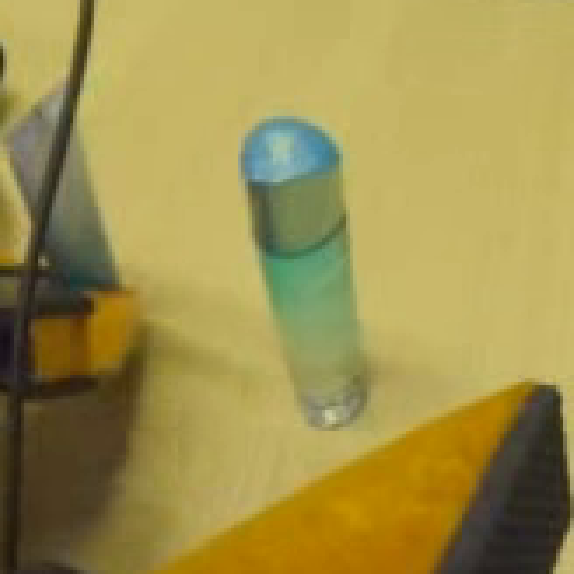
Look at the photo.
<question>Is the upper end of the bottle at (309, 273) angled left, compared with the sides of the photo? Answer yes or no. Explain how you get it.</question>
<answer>Ends: upper (288, 119); lower (339, 425)
Result: yes</answer>
